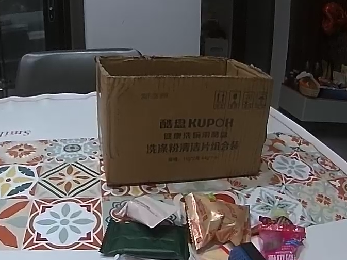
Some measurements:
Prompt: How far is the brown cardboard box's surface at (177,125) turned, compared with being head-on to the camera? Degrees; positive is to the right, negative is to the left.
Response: 18

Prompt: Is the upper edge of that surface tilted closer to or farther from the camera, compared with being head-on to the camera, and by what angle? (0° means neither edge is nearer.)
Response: Closer by 24°

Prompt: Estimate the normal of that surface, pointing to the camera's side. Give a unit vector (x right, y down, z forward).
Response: (0.27, 0.40, -0.87)

